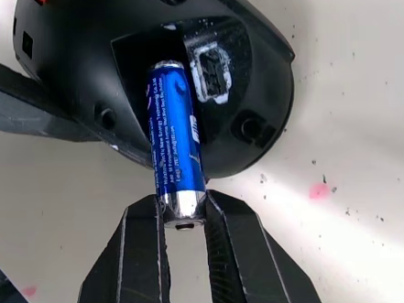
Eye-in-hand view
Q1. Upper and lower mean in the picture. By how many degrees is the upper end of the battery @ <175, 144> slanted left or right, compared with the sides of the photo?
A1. left by 7°

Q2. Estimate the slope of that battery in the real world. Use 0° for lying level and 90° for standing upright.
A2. 15°

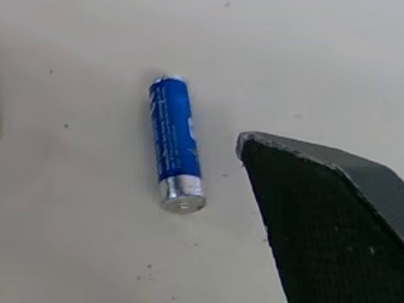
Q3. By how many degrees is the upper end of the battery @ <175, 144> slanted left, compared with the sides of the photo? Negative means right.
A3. 8

